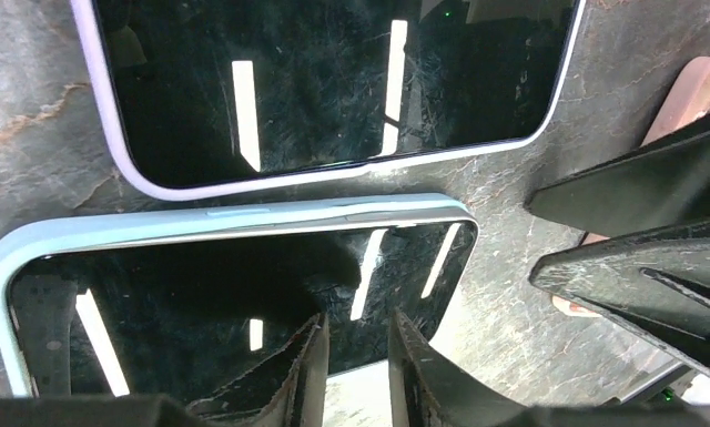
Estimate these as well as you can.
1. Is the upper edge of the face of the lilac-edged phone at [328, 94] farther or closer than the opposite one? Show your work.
Normal (right, down, forward): x=0.50, y=0.38, z=-0.78
Result: closer
